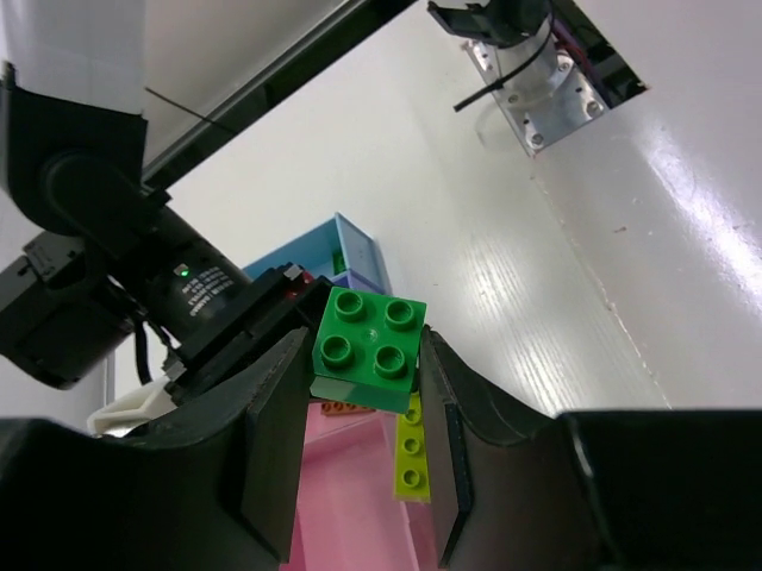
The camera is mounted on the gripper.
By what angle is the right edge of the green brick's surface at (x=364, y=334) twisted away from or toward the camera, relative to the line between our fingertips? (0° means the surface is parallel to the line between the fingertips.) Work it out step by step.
Normal (right, down, forward): x=0.03, y=-0.50, z=-0.86
Line between the fingertips: x=1.00, y=-0.01, z=-0.01
Result: 2° away from the camera
